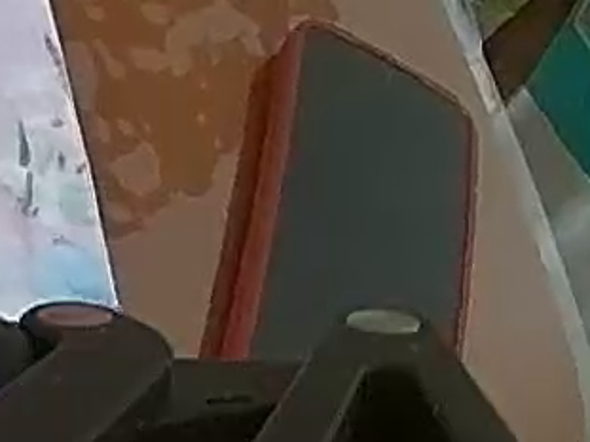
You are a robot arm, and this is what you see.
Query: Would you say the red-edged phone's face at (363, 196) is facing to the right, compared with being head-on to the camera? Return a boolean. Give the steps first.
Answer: Normal (right, down, forward): x=0.57, y=-0.46, z=-0.68
Result: True
